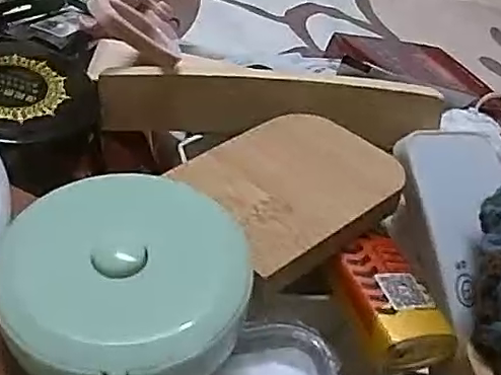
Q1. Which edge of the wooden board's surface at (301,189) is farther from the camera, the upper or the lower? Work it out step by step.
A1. Normal (right, down, forward): [0.03, -0.75, -0.66]
Result: the upper edge

